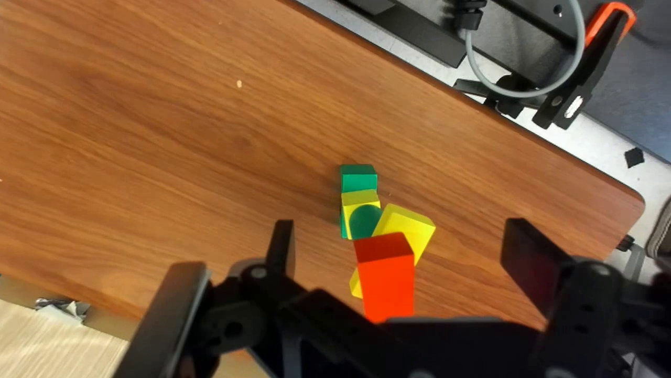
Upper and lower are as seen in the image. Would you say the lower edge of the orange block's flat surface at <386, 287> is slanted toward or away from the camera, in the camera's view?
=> away from the camera
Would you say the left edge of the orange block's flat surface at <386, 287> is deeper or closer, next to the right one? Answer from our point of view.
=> closer
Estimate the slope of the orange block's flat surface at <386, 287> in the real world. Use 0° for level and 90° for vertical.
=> 7°
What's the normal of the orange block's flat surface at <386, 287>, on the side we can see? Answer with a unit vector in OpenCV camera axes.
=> [0.08, 0.43, -0.90]
